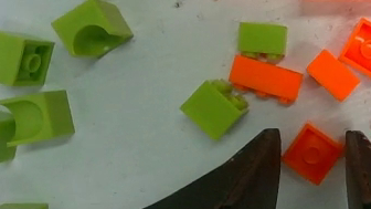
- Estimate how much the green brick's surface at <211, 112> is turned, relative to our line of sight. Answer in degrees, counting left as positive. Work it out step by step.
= Normal (right, down, forward): x=-0.30, y=0.09, z=-0.95
Result: 14
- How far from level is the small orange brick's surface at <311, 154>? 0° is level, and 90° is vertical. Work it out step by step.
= Normal (right, down, forward): x=-0.31, y=0.04, z=-0.95
Up: x=-0.31, y=0.08, z=-0.95
Result: 3 degrees.
